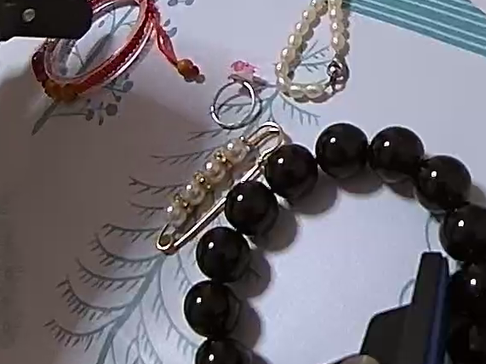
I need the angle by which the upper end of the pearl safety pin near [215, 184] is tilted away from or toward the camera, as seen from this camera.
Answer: away by 2°
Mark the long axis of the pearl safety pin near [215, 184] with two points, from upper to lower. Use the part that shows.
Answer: [276, 122] and [157, 248]
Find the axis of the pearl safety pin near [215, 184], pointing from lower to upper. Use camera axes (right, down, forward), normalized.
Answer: x=0.70, y=-0.71, z=0.08
